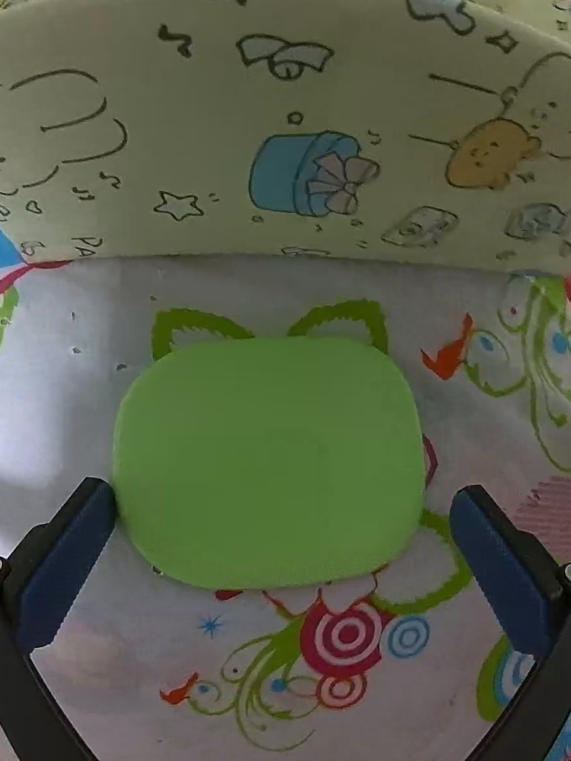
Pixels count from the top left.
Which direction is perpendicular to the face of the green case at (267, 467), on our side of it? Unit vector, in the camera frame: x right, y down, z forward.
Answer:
[0.08, -0.19, -0.98]
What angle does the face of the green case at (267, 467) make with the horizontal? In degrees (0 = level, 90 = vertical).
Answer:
1°
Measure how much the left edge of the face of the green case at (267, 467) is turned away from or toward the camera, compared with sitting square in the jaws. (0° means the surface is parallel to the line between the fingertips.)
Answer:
Toward by 3°
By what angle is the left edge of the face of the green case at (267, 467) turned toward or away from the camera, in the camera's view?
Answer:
Toward by 2°
